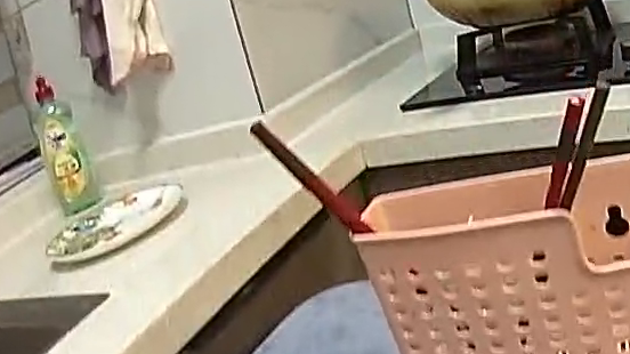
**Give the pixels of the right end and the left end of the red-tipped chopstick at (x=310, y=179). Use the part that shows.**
(x=368, y=234) and (x=252, y=124)

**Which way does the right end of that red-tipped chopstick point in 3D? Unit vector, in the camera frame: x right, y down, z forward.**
x=0.69, y=0.65, z=0.32

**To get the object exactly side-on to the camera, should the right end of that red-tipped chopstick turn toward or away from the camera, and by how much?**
turn it toward the camera by 19°

